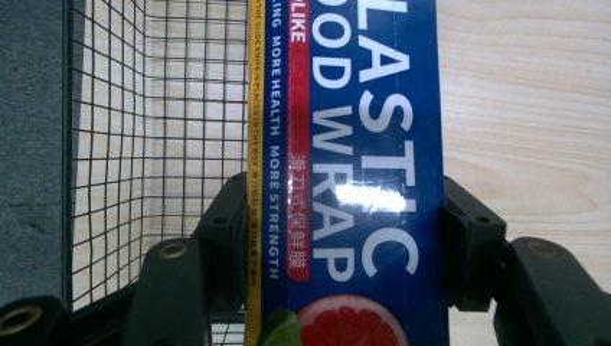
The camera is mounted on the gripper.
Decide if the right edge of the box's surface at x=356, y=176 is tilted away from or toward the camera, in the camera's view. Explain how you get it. Normal (right, down, forward): (0.08, -0.12, -0.99)
Result: Away from the camera
